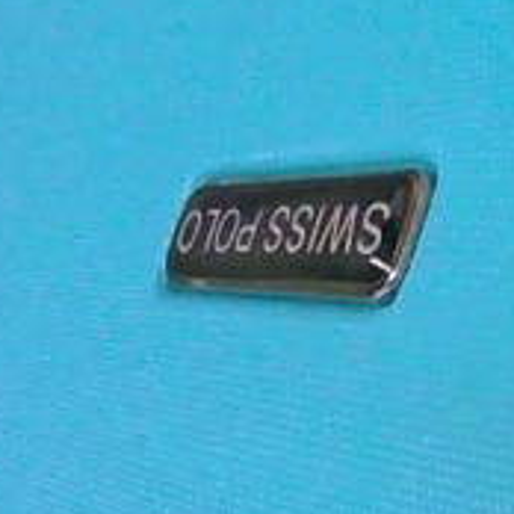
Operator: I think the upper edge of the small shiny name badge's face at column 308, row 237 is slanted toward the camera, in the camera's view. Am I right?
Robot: No
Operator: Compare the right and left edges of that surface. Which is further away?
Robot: Left
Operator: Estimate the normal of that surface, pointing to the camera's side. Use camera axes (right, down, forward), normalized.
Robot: [-0.83, -0.37, -0.43]
